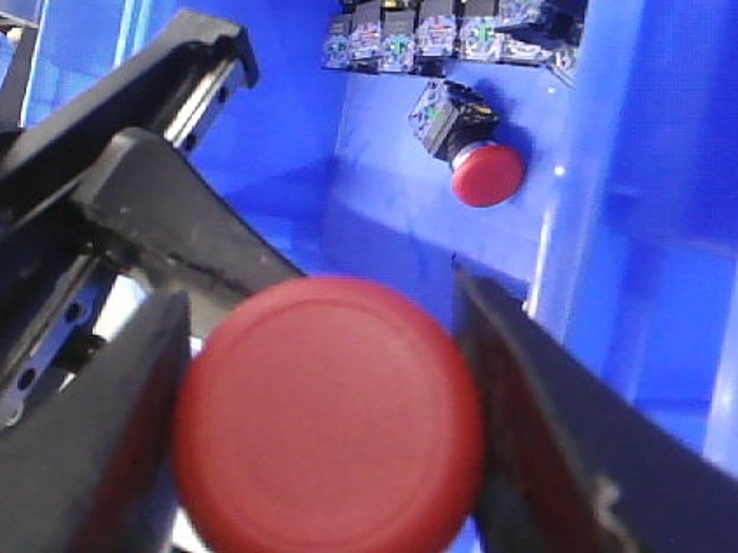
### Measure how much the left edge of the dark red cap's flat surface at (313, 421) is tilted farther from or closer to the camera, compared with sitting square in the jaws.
0°

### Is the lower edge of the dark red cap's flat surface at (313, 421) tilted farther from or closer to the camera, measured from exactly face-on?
Closer

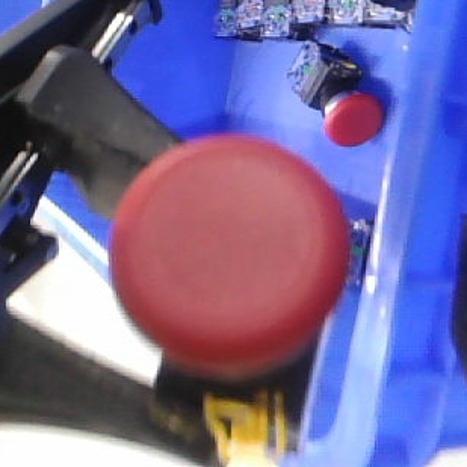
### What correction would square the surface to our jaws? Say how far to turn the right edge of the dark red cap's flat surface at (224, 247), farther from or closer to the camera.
Turn it farther from the camera by 7°

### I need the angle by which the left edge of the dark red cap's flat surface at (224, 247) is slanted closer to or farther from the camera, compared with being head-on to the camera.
Farther by 8°

